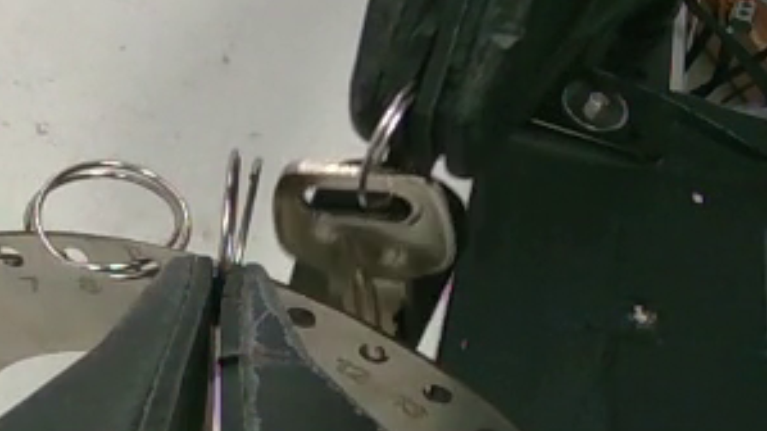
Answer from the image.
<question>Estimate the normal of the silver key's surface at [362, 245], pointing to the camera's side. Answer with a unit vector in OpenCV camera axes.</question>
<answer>x=-0.08, y=0.69, z=-0.72</answer>
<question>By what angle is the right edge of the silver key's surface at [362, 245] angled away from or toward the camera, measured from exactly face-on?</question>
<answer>8° toward</answer>
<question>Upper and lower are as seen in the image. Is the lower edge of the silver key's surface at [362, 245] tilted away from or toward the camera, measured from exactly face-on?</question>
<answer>Away</answer>
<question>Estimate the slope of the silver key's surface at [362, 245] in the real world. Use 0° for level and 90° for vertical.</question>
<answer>81°</answer>
